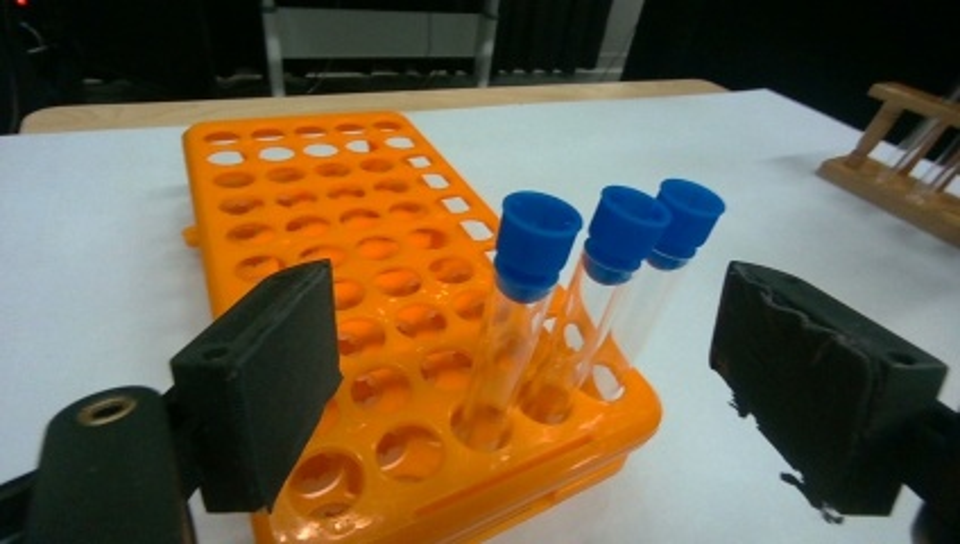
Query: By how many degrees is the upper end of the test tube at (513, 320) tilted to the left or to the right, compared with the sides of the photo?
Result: 15° right
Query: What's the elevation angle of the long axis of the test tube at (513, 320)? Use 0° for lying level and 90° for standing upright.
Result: 86°
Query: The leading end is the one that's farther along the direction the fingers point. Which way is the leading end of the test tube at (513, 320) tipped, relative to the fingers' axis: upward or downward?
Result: down
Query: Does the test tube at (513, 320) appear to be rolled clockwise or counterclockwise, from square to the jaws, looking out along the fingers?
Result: CW
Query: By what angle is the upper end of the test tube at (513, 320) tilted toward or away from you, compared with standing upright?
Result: 4° toward
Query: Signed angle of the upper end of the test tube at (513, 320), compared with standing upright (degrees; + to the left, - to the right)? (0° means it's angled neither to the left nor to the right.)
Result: 0
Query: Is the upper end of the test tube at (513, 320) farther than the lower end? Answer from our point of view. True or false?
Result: false
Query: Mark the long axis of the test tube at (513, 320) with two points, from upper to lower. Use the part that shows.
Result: (548, 195) and (477, 449)
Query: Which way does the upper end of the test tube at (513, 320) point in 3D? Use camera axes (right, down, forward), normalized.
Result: (0.13, -0.72, -0.68)
